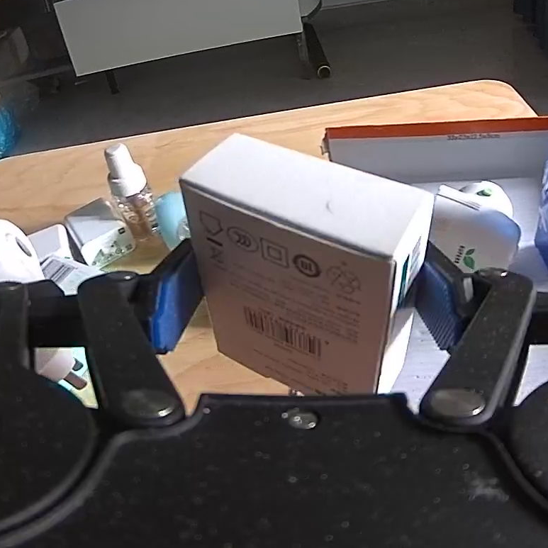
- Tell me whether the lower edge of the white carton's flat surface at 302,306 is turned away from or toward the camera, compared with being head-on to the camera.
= away
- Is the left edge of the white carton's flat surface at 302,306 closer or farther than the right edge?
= farther
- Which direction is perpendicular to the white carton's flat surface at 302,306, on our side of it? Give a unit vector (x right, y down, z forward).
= x=-0.53, y=0.63, z=-0.57
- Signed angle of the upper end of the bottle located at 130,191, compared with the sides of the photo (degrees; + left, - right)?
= 22
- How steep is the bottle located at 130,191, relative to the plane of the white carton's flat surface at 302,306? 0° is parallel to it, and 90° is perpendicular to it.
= 3 degrees
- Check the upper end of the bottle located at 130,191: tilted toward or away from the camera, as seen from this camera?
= toward
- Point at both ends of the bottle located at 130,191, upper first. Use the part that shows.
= 112,145 and 149,237
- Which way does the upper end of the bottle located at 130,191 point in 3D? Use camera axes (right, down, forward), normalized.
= x=-0.27, y=-0.80, z=-0.54
